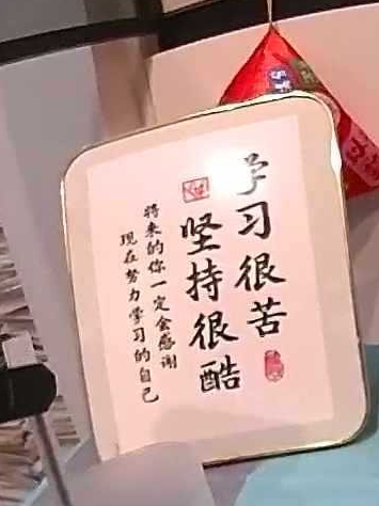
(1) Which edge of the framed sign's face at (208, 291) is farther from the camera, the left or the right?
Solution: the left edge
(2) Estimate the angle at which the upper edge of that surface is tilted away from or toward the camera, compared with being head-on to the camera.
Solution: away from the camera by 6 deg
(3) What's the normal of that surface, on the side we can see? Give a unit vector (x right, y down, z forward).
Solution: [-0.31, -0.16, -0.94]
